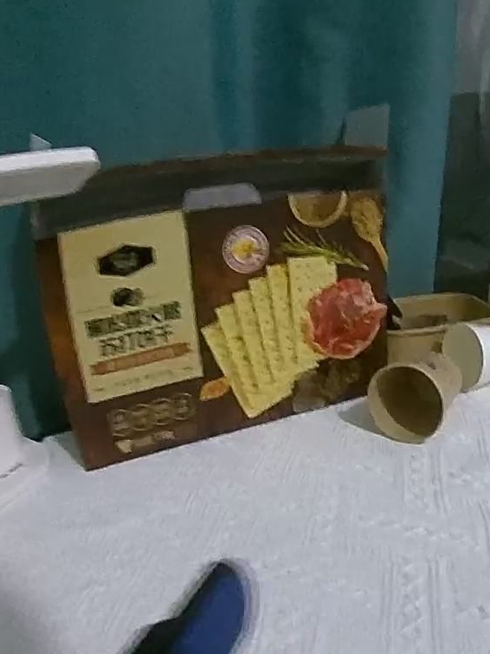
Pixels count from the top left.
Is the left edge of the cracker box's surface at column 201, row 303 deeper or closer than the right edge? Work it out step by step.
Normal (right, down, forward): (0.25, 0.25, -0.93)
Result: Closer.
